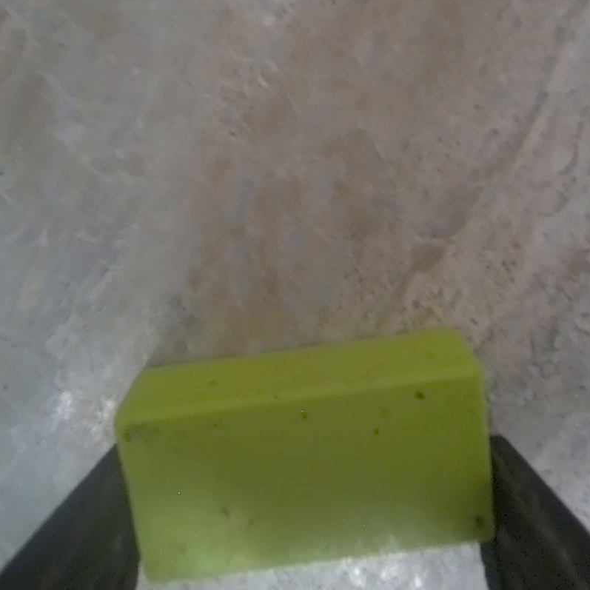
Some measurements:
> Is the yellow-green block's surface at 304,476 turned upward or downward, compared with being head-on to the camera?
Downward.
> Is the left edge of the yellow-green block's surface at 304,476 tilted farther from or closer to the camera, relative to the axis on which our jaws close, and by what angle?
Farther from the camera by 1 degree.
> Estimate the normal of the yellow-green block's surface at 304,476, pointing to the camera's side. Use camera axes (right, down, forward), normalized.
x=-0.03, y=0.33, z=-0.94
